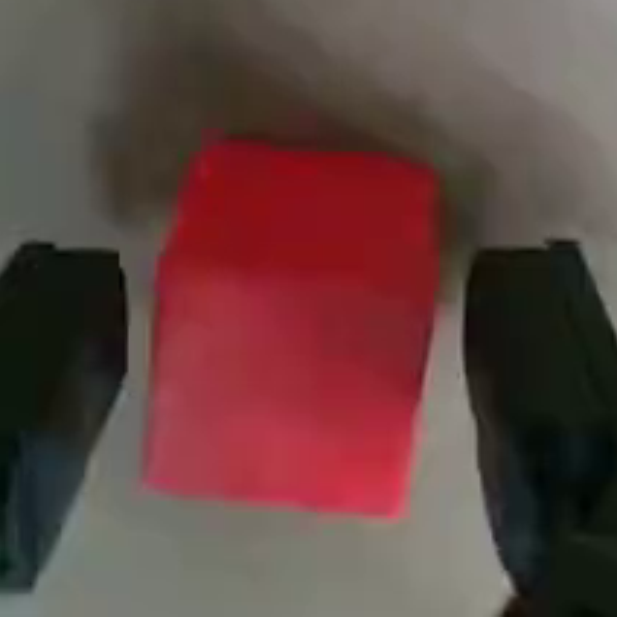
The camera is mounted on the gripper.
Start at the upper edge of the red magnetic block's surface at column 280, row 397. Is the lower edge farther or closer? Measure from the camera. farther
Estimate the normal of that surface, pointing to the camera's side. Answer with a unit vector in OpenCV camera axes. [-0.07, 0.51, -0.86]
